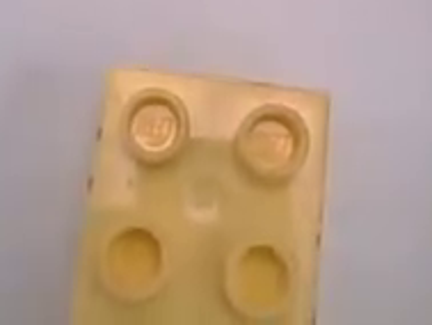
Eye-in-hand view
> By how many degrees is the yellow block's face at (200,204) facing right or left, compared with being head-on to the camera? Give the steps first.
Normal (right, down, forward): x=0.02, y=-0.01, z=-1.00
Result: 0°.
